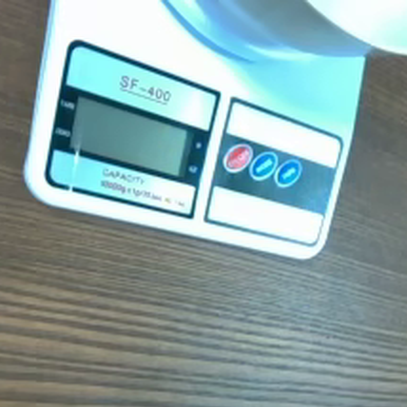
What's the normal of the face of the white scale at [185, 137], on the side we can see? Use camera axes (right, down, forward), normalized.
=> (0.47, 0.07, -0.88)
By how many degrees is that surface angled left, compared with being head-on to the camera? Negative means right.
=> -27
